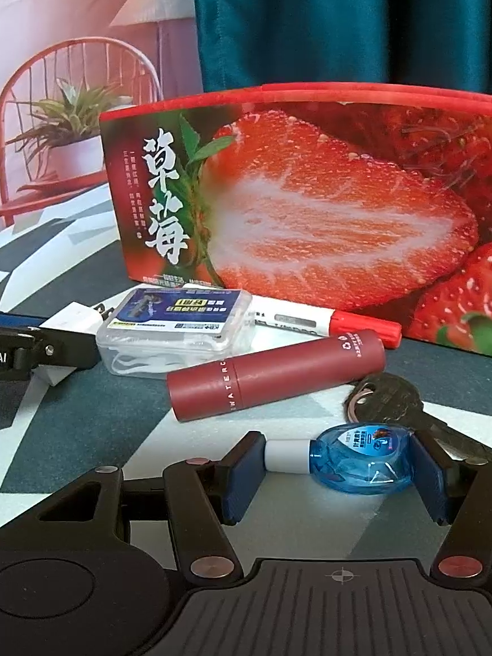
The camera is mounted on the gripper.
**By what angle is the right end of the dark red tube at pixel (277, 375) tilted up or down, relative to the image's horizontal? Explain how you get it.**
Ends: right (384, 349); left (170, 400)
Result: up by 13 degrees

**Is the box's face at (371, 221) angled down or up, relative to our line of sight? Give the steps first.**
Normal (right, down, forward): x=-0.51, y=0.52, z=-0.68
Result: down

